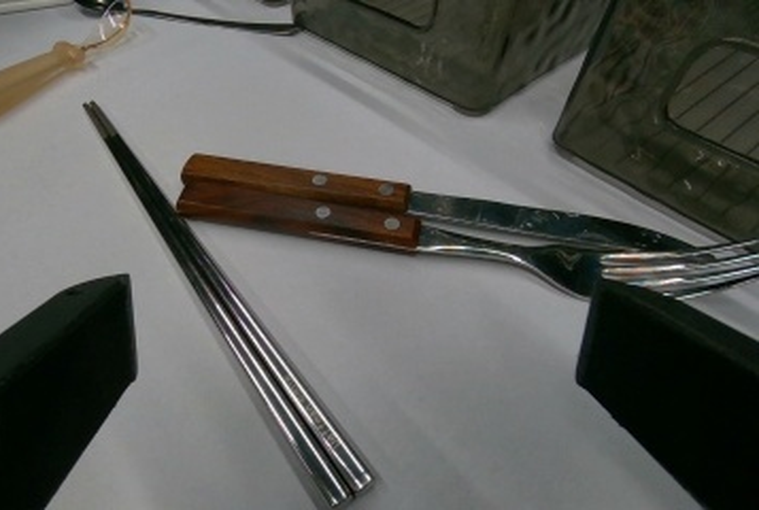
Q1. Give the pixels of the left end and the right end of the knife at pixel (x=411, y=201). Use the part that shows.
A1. (x=183, y=163) and (x=688, y=249)

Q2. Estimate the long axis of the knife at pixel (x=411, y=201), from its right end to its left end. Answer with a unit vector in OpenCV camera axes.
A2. (-0.98, -0.19, 0.01)

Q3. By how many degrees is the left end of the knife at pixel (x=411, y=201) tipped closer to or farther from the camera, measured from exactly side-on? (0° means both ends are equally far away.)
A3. 3° closer.

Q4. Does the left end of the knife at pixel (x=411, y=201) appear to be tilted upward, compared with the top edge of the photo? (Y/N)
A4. Y

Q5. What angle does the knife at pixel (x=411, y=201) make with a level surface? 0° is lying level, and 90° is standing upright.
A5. 4°.

